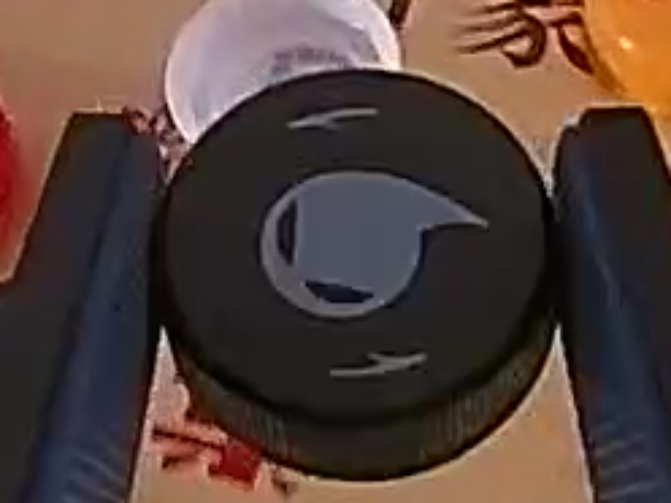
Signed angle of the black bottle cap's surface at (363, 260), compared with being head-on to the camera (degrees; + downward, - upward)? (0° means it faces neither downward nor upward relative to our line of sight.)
-23
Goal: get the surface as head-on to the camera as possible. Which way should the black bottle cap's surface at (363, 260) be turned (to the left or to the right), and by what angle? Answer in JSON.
{"turn": "right", "degrees": 2}
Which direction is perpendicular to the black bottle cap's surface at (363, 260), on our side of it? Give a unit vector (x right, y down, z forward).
(-0.05, -0.39, -0.92)
